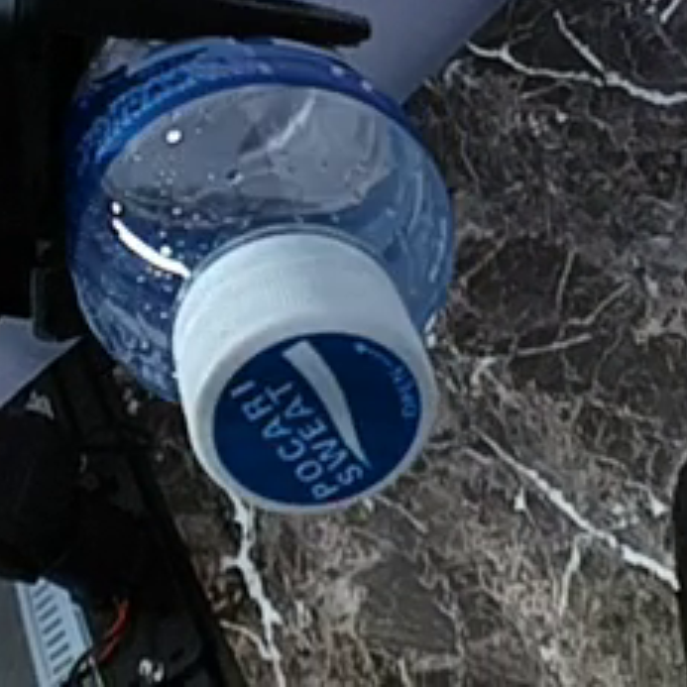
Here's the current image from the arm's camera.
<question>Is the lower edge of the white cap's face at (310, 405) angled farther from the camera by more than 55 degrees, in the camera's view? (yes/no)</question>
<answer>no</answer>
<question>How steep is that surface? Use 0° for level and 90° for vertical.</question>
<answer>72 degrees</answer>
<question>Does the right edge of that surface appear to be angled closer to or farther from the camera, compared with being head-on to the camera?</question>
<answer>farther</answer>
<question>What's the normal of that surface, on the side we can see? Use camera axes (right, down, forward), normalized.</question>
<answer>[0.18, 0.44, -0.88]</answer>
